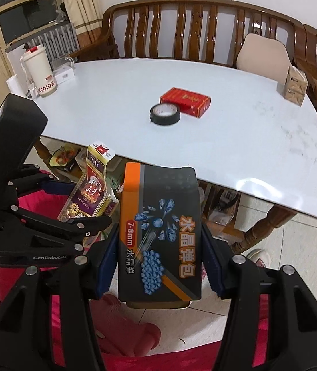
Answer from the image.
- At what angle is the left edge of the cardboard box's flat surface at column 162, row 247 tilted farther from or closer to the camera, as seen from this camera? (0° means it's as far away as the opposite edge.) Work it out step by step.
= Normal (right, down, forward): (0.09, -0.34, -0.94)
Result: 7 deg closer
